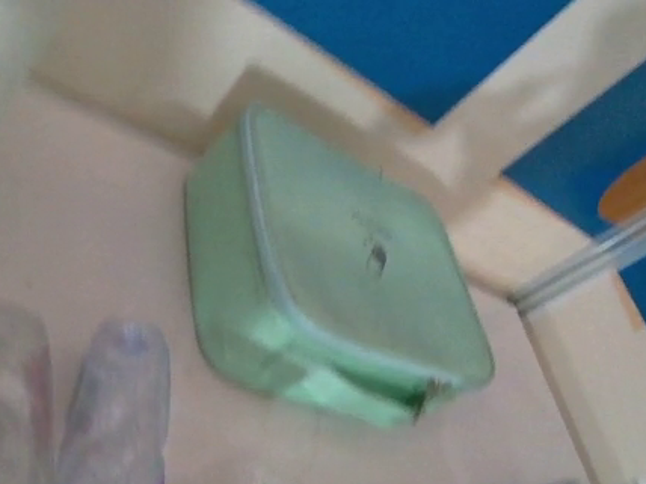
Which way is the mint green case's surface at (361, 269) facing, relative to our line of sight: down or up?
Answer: Up
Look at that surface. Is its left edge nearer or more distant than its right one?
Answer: Nearer
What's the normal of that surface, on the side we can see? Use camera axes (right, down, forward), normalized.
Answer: [0.67, -0.56, -0.50]
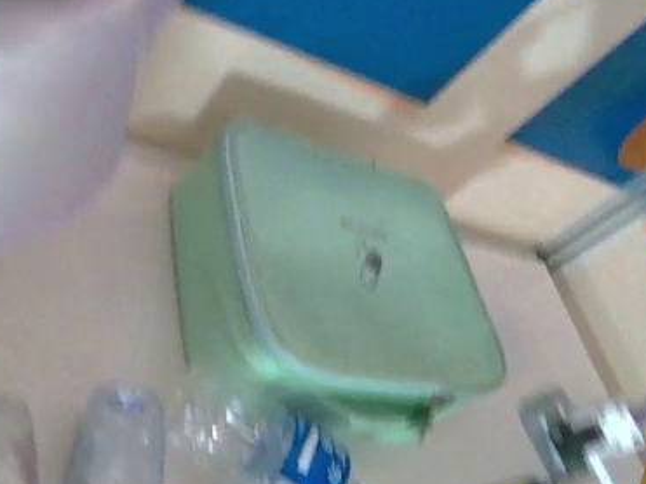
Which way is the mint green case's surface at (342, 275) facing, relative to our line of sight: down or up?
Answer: Up
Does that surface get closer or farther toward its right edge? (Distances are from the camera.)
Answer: Farther
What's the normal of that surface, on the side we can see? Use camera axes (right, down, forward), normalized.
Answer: [0.60, -0.52, -0.60]
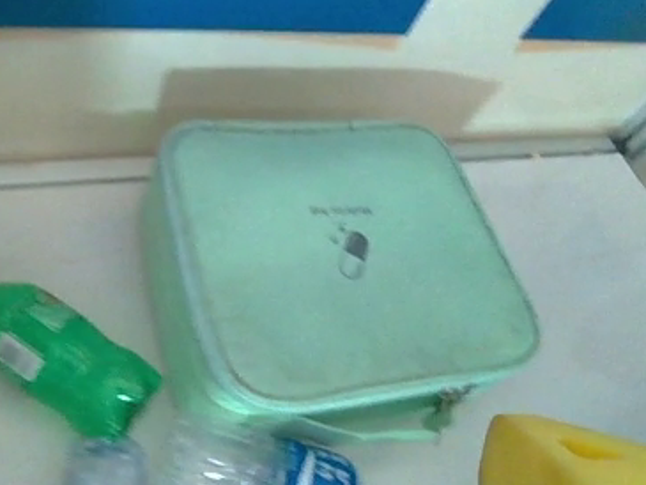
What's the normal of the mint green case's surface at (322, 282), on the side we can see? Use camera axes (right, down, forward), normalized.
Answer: [0.38, -0.51, -0.77]
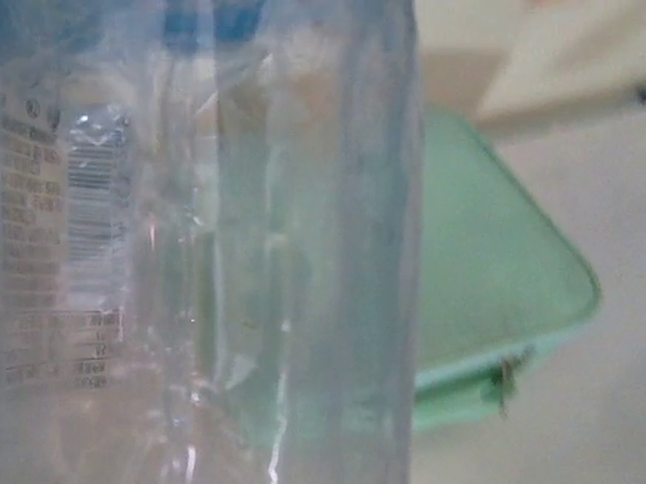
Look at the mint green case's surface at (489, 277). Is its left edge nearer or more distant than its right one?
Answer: Nearer
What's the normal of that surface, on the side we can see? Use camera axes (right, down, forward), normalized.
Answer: [0.19, -0.65, -0.74]
